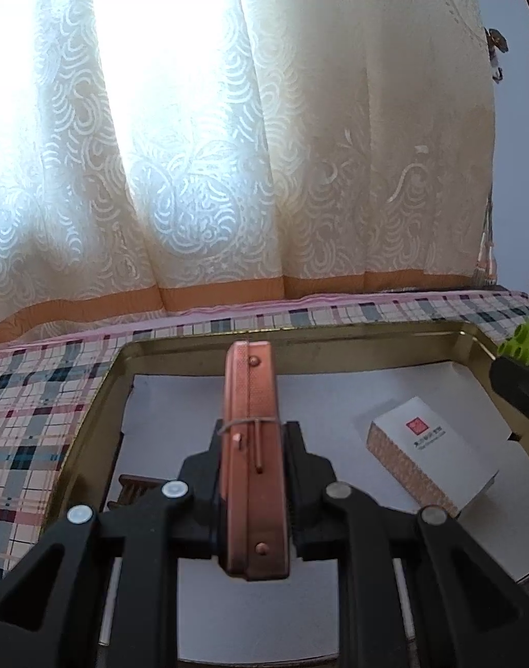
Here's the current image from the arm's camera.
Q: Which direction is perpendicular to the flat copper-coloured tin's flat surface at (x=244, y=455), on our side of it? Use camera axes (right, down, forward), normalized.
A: [0.03, -0.65, -0.76]
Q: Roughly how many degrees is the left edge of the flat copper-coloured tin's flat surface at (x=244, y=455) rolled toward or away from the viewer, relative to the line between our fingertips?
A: 0 degrees
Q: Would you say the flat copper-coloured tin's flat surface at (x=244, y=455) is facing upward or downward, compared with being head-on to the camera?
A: up
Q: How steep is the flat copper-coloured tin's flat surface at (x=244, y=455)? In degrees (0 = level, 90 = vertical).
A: 17 degrees
